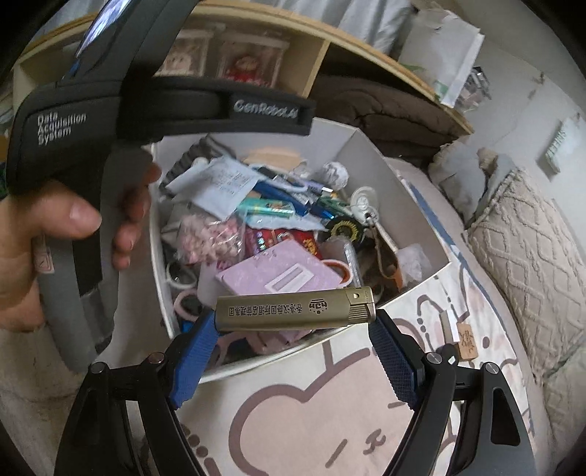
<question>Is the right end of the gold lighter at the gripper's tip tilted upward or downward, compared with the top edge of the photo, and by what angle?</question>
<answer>up by 4°</answer>
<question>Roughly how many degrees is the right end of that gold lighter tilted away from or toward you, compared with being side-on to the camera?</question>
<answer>toward by 4°</answer>
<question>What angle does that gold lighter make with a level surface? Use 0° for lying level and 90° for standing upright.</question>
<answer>25°</answer>
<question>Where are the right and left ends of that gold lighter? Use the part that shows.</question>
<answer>(374, 304) and (215, 314)</answer>
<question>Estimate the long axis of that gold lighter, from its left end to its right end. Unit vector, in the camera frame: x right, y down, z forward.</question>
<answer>x=1.00, y=-0.08, z=-0.05</answer>
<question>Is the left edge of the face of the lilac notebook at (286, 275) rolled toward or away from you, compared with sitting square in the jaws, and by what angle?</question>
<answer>toward by 25°</answer>
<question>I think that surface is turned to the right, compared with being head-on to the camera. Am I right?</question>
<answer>yes</answer>
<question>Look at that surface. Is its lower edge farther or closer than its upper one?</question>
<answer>closer</answer>
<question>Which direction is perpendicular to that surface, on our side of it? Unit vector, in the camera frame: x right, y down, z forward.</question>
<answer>x=0.42, y=-0.64, z=-0.64</answer>
